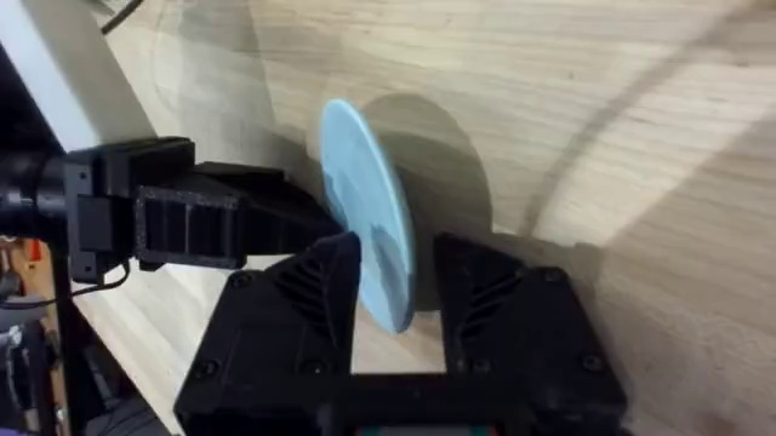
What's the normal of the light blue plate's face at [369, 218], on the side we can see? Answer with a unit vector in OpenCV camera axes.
x=-0.92, y=0.24, z=-0.30

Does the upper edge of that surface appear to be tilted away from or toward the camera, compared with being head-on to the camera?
Toward the camera

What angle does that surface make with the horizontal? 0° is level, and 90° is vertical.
30 deg

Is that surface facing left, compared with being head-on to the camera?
Yes

